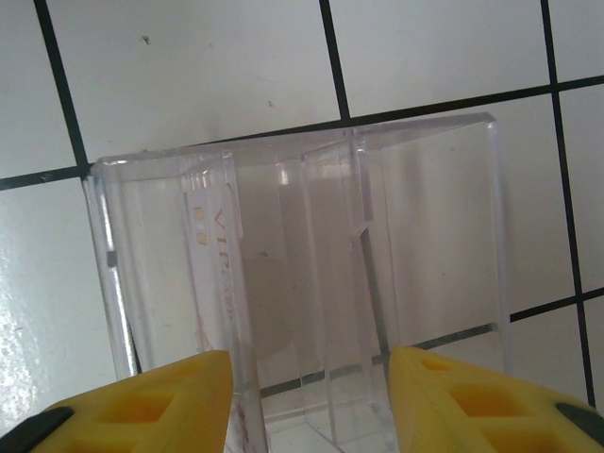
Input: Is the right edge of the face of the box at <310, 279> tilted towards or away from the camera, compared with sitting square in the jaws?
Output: Away.
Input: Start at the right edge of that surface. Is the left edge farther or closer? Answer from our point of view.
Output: Closer.
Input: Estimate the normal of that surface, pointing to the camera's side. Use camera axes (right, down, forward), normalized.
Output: (0.19, 0.06, -0.98)
